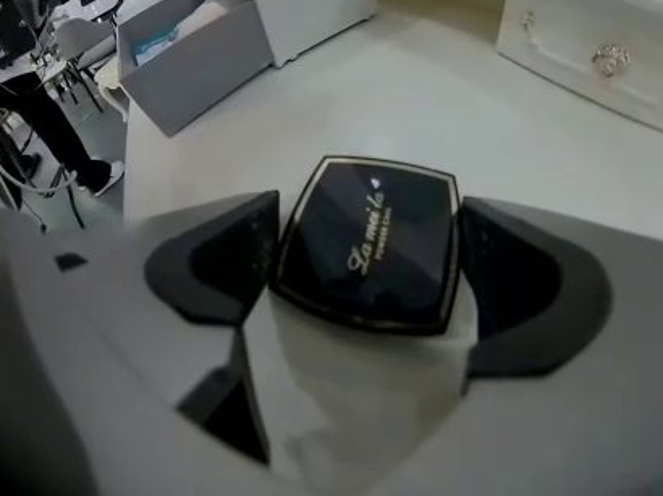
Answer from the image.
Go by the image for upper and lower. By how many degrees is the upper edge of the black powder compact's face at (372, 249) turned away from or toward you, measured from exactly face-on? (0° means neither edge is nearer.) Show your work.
Normal (right, down, forward): (-0.13, -0.18, -0.97)
Result: Away from me by 10°.
